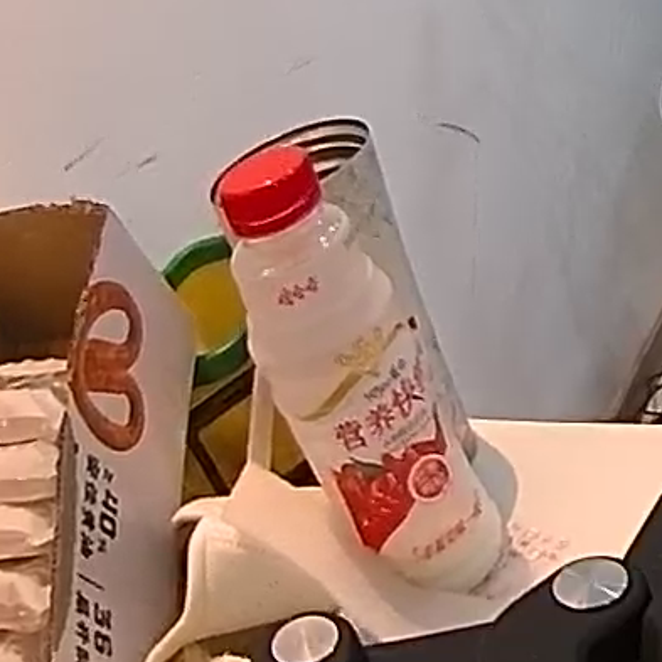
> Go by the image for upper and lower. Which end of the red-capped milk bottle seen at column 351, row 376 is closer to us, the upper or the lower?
Upper.
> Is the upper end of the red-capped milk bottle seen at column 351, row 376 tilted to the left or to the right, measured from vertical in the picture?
Left.
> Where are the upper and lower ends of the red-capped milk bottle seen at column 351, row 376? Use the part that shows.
column 252, row 154 and column 474, row 585
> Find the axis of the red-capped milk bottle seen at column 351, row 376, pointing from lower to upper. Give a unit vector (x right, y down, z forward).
[-0.42, -0.82, -0.38]
